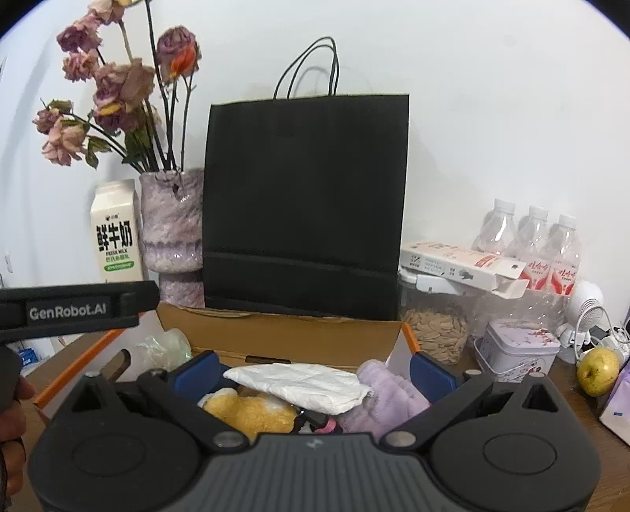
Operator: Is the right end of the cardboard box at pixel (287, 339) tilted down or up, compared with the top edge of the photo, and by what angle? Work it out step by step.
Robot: Ends: right (420, 344); left (155, 326)
Result: Down by 4 deg.
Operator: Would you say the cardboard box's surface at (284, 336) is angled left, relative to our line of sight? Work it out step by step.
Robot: Normal (right, down, forward): [-0.10, 0.30, -0.95]
Result: Yes.
